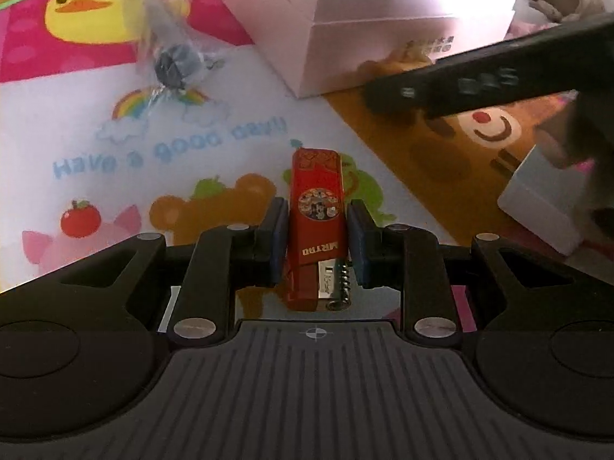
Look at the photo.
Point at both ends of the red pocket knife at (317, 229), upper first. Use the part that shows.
(318, 148) and (315, 310)
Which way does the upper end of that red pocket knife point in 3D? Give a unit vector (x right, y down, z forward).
x=0.03, y=-0.87, z=0.49
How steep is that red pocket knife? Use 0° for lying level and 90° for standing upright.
5 deg
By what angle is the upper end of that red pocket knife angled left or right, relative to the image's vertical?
Right by 1 deg
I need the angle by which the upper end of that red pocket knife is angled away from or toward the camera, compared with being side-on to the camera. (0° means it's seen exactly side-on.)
Away by 31 deg
